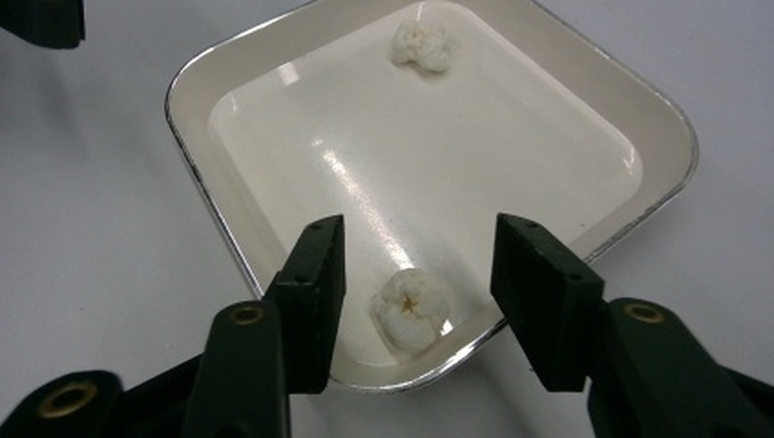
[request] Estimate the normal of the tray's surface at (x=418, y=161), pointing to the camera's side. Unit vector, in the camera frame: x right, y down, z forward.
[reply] (-0.05, -0.46, -0.89)
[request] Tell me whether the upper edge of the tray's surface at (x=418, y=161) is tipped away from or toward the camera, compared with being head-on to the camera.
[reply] Away
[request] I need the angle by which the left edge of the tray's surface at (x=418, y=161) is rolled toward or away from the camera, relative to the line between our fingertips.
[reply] Away by 3°
